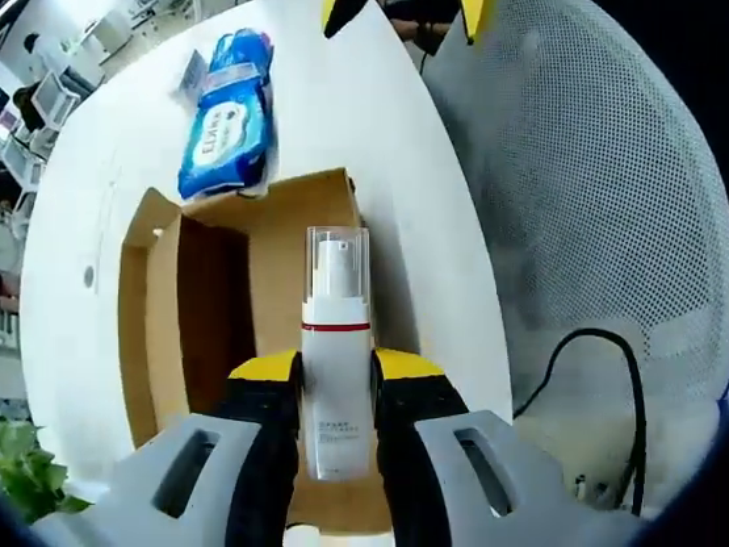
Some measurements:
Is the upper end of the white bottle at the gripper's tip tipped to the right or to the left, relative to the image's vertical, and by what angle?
0°

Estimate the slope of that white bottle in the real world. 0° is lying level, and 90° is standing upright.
1°

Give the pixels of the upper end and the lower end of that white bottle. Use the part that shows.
(338, 228) and (337, 480)

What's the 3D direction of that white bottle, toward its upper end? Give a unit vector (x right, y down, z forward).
(-0.02, -0.99, 0.14)

